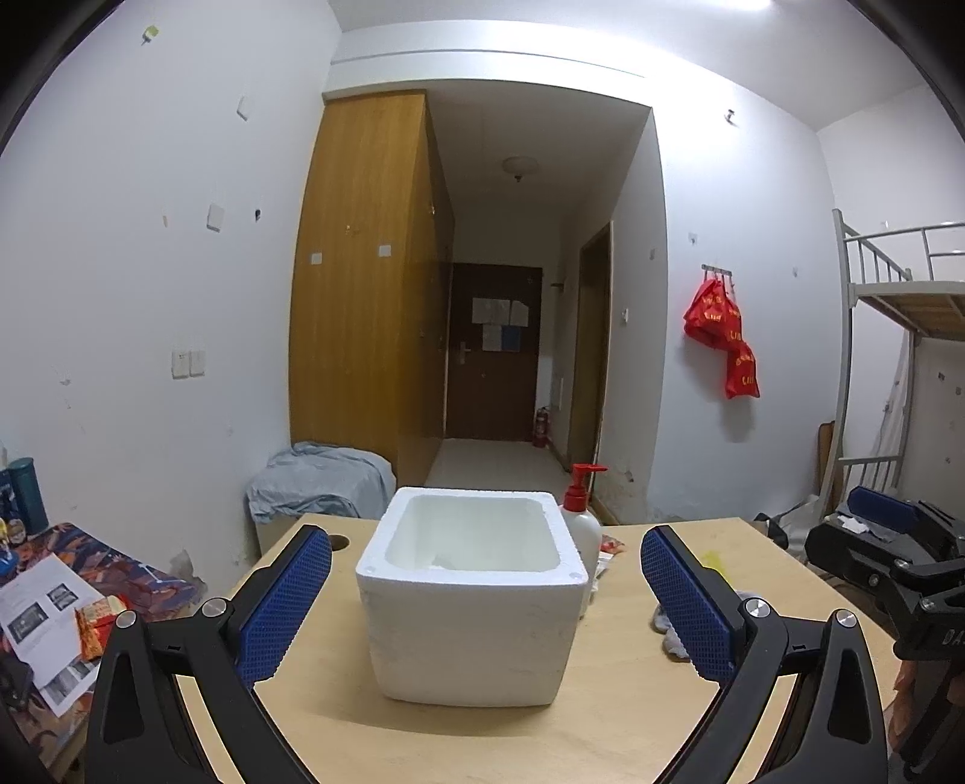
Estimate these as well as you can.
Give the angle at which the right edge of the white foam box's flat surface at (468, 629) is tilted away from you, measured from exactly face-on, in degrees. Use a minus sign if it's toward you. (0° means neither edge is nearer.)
-3
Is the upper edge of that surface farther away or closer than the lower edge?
closer
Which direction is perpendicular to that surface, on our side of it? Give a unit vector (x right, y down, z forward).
[0.00, 0.12, -0.99]
